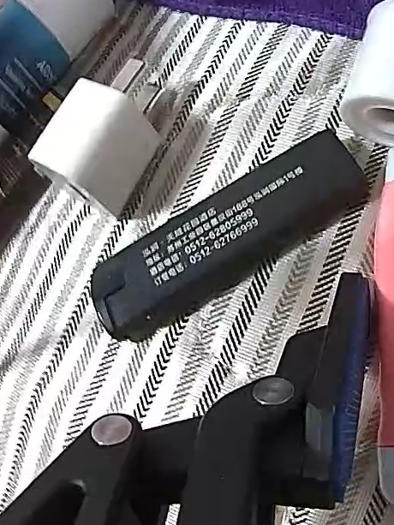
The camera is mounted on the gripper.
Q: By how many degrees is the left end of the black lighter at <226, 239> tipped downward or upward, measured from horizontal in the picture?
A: 32 deg down
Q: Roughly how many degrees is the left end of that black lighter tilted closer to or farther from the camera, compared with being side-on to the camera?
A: 6 deg farther
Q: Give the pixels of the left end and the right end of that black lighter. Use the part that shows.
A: <99, 320> and <356, 159>
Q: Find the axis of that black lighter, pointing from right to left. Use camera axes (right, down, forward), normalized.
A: [-0.84, 0.52, 0.16]
